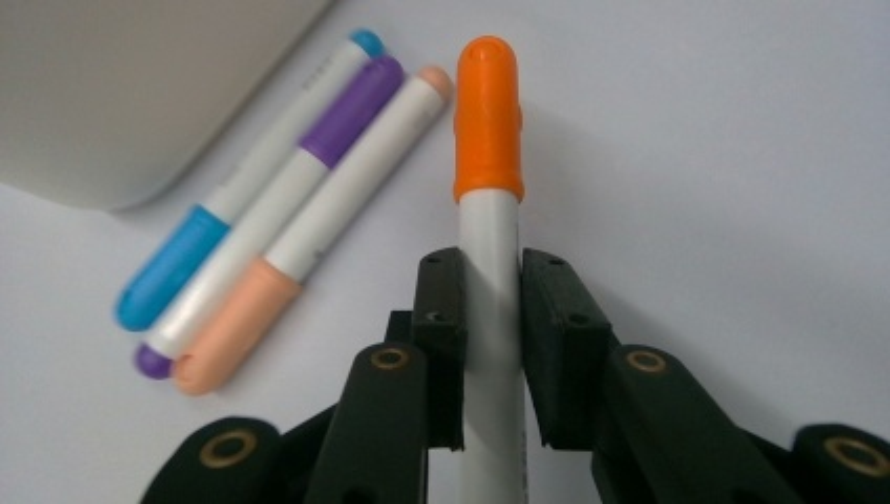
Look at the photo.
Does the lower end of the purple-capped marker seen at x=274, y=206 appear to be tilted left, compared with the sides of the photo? yes
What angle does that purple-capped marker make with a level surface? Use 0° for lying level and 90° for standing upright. 1°
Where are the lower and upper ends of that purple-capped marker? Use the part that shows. x=138, y=370 and x=395, y=61
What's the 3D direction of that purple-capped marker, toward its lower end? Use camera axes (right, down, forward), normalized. (-0.58, 0.79, -0.17)
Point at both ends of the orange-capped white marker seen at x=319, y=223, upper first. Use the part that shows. x=442, y=71 and x=185, y=392
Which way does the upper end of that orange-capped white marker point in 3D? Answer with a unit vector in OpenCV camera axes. (0.58, -0.79, 0.18)
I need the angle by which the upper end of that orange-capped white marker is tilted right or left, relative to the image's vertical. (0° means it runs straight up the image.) 39° right
